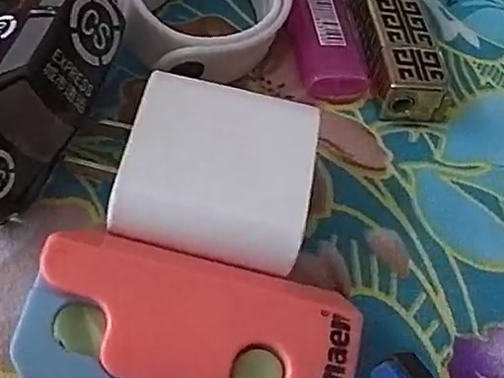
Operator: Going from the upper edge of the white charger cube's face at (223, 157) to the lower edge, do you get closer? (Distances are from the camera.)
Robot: Yes.
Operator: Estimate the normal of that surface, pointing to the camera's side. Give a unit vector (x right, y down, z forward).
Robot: x=0.17, y=-0.44, z=-0.88
